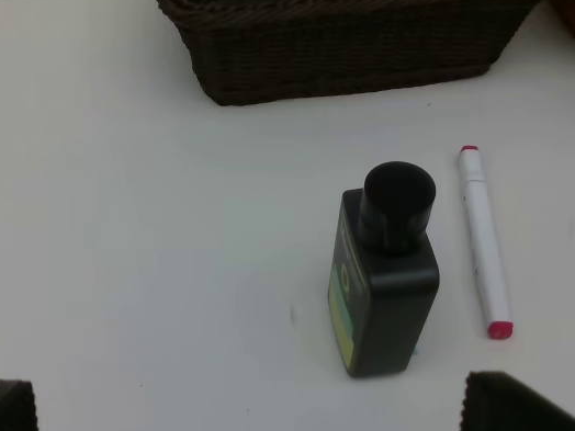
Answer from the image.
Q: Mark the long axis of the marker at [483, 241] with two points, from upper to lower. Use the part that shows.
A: [466, 145] and [501, 338]
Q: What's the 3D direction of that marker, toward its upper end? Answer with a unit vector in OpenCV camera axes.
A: [0.03, -0.78, 0.63]
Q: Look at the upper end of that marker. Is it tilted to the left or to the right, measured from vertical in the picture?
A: Left
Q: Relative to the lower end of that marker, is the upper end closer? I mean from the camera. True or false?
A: False
